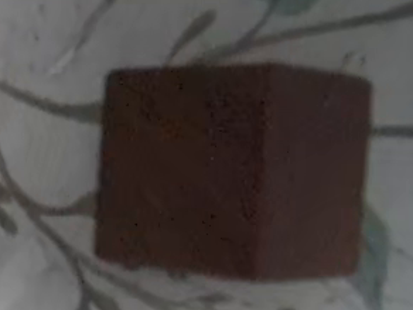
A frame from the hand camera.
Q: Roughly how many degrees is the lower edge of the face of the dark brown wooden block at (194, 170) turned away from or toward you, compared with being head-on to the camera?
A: 2 degrees toward
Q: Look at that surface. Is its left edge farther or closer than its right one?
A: farther
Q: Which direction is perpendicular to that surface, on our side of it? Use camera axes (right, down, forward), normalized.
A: [-0.53, -0.04, -0.84]
